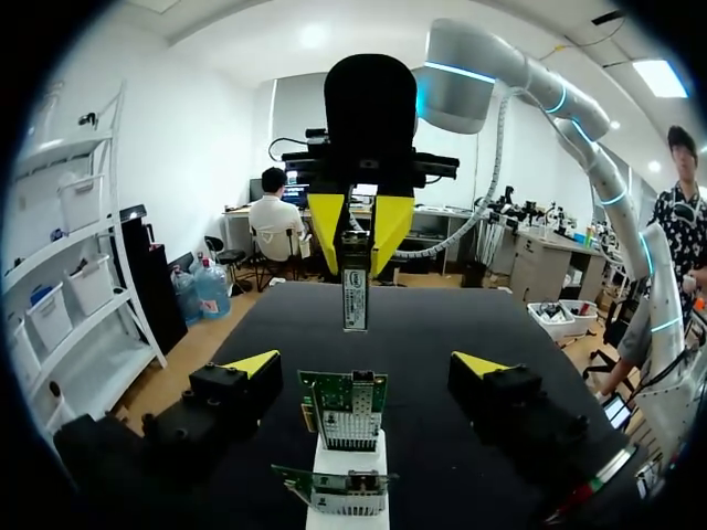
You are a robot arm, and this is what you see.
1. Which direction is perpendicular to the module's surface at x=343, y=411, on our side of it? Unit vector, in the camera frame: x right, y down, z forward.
[-0.05, 0.28, -0.96]
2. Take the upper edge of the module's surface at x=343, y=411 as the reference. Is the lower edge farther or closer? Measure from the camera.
farther
